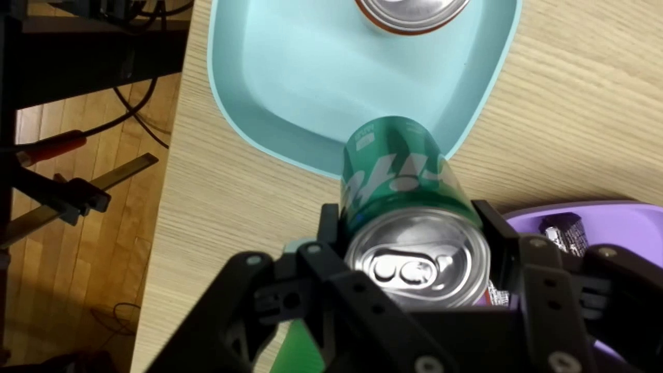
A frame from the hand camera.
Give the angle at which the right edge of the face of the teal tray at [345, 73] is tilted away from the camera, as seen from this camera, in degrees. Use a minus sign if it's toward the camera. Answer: -4
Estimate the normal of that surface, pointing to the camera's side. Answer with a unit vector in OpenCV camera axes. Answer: x=-0.10, y=0.37, z=-0.92
